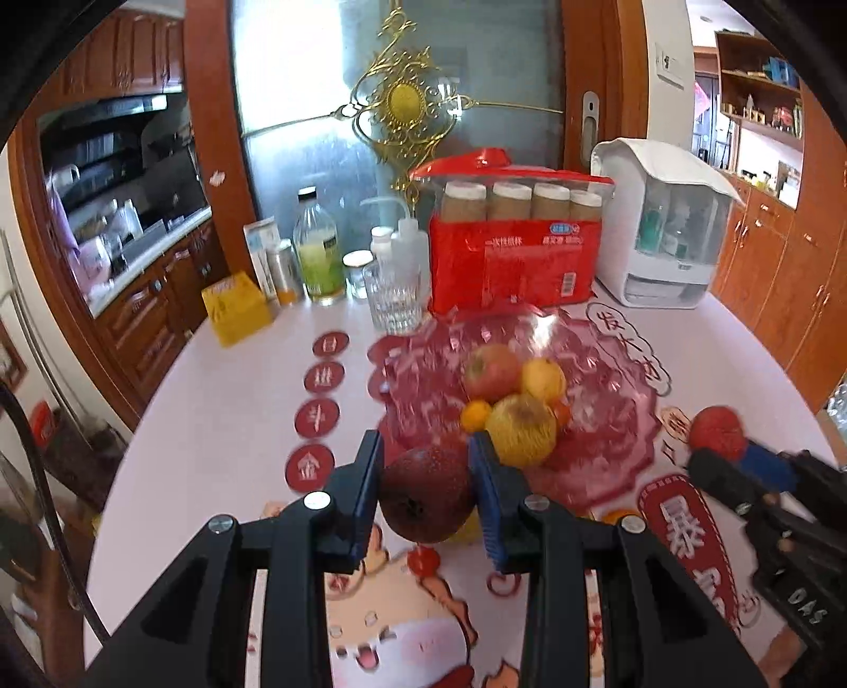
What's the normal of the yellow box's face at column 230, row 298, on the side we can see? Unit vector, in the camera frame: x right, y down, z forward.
x=-0.03, y=-0.77, z=-0.63
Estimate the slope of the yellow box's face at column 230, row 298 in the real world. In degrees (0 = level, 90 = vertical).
1 degree
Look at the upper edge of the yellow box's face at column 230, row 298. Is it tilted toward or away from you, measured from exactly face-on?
Away
